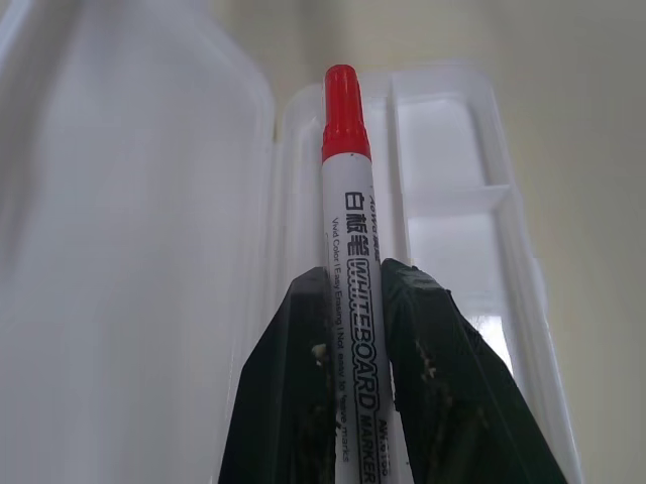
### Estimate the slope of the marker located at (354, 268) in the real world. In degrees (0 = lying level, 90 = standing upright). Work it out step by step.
Ends: upper (337, 65); lower (370, 483)
Axis, lower to upper (right, down, forward): x=-0.04, y=-0.91, z=0.41
Up: x=-0.20, y=-0.42, z=-0.89
Result: 2°

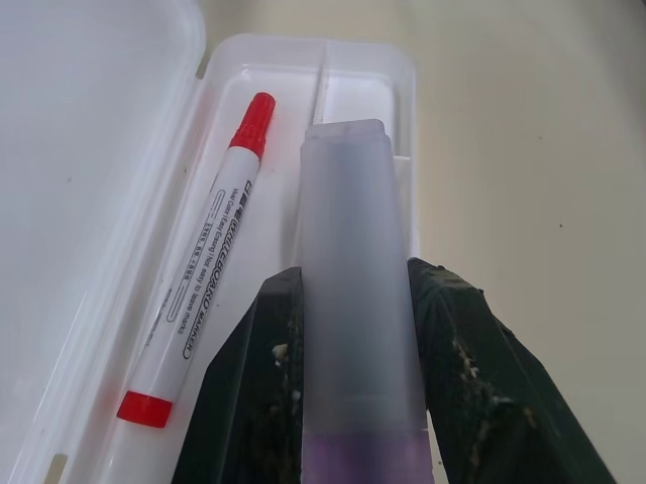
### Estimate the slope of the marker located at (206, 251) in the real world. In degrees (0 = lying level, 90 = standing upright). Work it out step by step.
Ends: lower (142, 423); upper (266, 93)
Axis, upper to lower (right, down, forward): x=-0.21, y=0.88, z=-0.43
Up: x=0.03, y=-0.44, z=-0.90
Result: 0°

